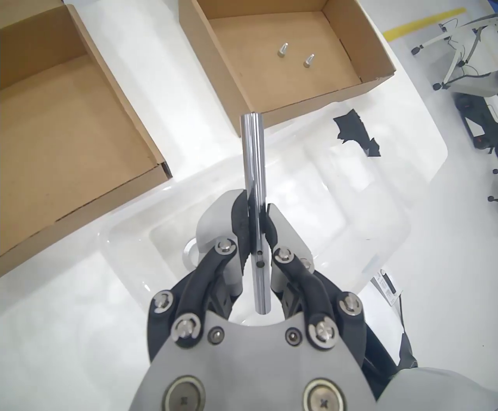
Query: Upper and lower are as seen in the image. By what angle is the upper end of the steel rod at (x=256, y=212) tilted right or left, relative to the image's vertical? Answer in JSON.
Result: {"direction": "left", "degrees": 3}
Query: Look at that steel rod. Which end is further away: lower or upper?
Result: the lower end
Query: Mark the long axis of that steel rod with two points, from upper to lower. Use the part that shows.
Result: (x=251, y=112) and (x=261, y=314)
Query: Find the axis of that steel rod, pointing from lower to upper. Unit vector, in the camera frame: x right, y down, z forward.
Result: x=-0.06, y=-0.98, z=-0.20
